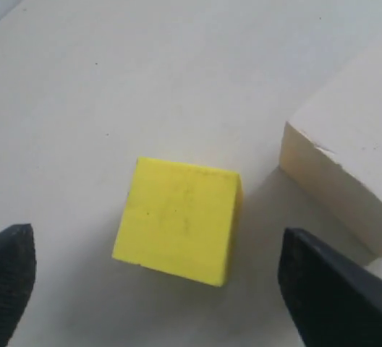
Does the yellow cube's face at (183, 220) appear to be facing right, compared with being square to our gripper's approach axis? no
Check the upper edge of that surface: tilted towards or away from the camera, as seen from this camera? away
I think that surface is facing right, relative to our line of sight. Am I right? no
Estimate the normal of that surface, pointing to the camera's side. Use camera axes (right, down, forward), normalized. [-0.16, -0.27, -0.95]
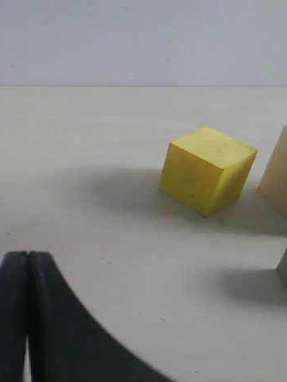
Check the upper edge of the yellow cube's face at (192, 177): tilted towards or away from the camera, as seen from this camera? towards
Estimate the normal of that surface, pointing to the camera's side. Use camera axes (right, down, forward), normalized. [-0.65, 0.37, -0.66]
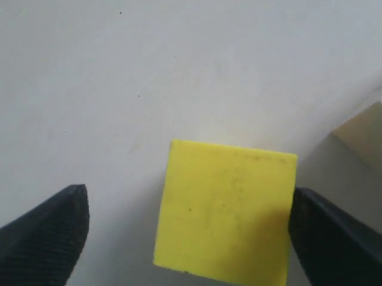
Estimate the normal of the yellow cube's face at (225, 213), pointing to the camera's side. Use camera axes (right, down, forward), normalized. [-0.23, -0.12, -0.97]
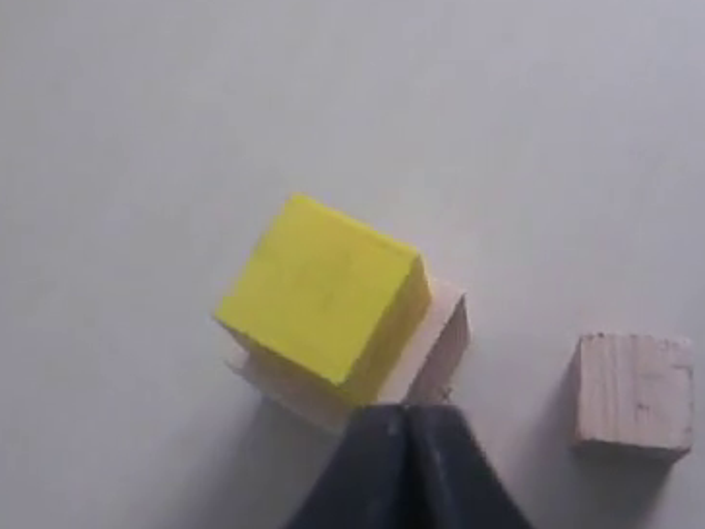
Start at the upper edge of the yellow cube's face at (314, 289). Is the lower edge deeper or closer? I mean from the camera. closer
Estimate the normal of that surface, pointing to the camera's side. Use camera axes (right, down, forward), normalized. [-0.15, -0.32, -0.93]
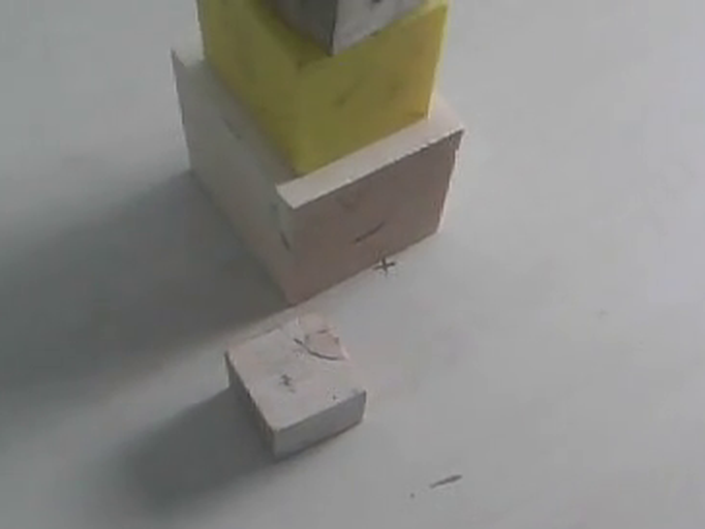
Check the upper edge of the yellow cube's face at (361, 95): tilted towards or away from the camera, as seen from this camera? towards
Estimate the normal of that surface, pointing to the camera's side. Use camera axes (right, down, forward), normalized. [0.55, 0.74, -0.38]
